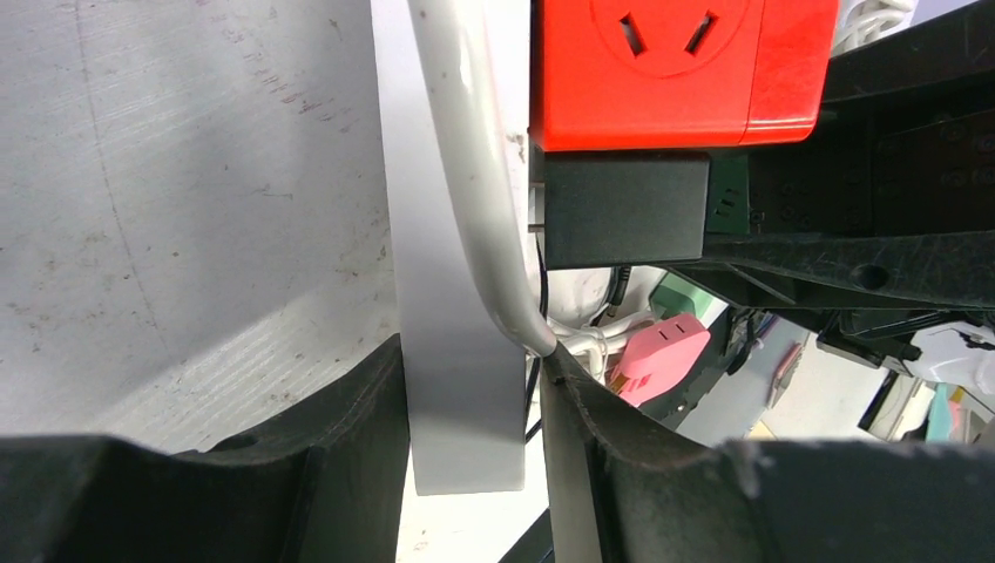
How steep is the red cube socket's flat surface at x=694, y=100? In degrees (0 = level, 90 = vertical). 44°
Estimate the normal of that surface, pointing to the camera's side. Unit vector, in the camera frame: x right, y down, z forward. [0.01, 0.39, -0.92]
